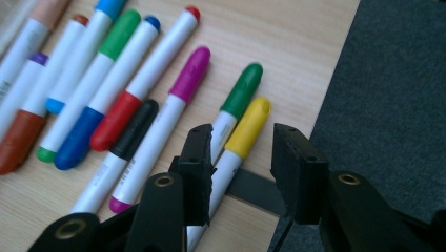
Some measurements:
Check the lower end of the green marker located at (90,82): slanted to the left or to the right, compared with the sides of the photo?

left

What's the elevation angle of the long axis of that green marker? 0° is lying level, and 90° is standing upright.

0°

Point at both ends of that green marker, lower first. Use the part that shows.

(41,160) and (135,10)

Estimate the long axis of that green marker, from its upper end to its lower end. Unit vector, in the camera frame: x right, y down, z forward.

[-0.41, 0.89, -0.21]

